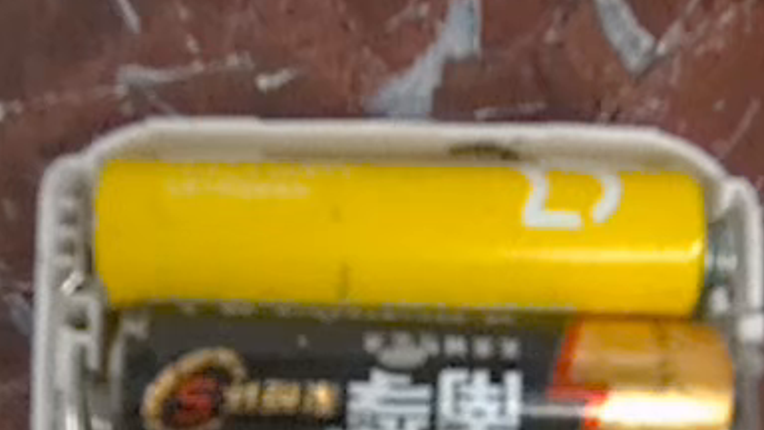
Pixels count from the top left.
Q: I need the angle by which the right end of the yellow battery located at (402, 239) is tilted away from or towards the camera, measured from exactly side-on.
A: 0 deg.
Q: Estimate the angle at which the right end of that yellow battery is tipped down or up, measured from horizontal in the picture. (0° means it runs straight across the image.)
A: 0 deg.
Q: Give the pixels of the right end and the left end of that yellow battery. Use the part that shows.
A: (710, 241) and (94, 238)
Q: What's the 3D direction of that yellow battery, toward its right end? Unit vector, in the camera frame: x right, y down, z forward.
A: x=1.00, y=0.00, z=-0.02
